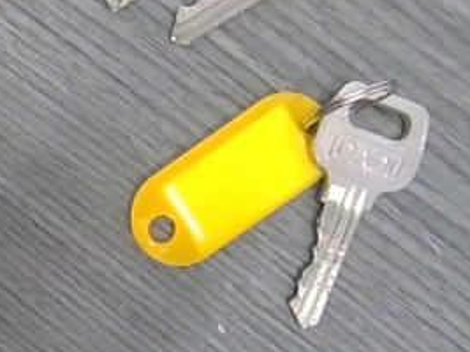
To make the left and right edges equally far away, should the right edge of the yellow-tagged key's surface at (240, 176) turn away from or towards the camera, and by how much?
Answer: Turn it 22° towards the camera
